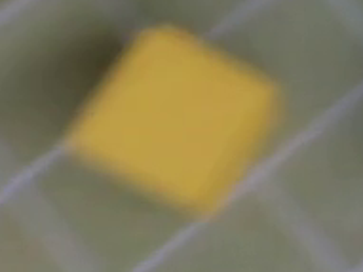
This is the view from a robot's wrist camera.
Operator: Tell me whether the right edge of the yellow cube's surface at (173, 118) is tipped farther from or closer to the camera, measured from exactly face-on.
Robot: Closer
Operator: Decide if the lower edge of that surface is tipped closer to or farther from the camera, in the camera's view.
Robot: Closer
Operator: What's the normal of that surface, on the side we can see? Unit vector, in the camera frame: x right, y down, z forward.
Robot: (-0.15, -0.19, -0.97)
